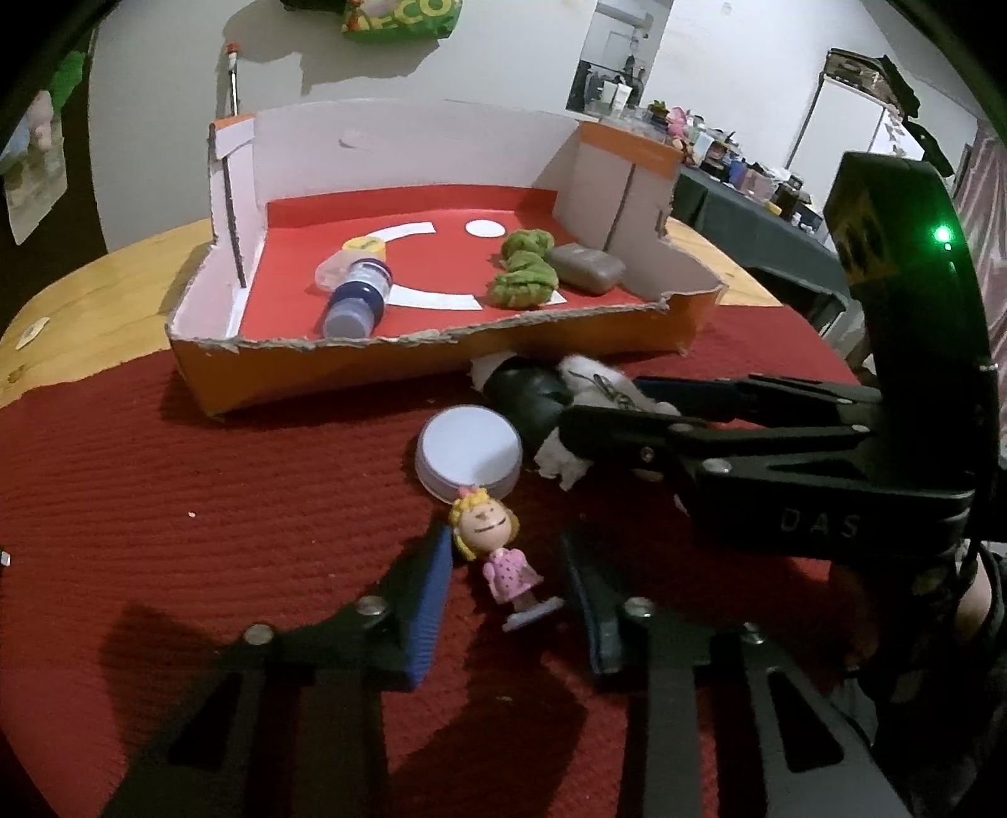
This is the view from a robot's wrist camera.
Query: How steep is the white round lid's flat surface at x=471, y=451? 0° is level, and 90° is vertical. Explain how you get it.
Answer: Normal (right, down, forward): x=0.15, y=-0.68, z=-0.72
Up: x=0.18, y=-0.65, z=-0.74
Result: 3°.
